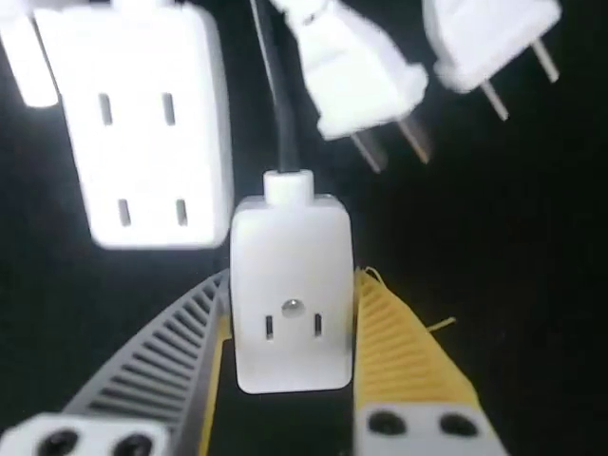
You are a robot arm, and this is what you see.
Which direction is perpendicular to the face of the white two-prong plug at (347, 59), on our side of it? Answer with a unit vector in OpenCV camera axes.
x=-0.43, y=0.59, z=-0.68
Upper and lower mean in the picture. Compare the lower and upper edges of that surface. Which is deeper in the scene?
The lower edge
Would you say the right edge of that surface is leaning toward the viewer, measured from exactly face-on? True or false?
True
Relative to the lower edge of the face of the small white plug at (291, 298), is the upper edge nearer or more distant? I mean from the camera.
Nearer
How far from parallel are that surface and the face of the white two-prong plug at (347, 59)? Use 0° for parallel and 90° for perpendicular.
36°
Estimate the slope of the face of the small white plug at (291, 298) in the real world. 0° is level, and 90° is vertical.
13°
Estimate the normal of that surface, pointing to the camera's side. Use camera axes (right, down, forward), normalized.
x=0.02, y=0.29, z=-0.96
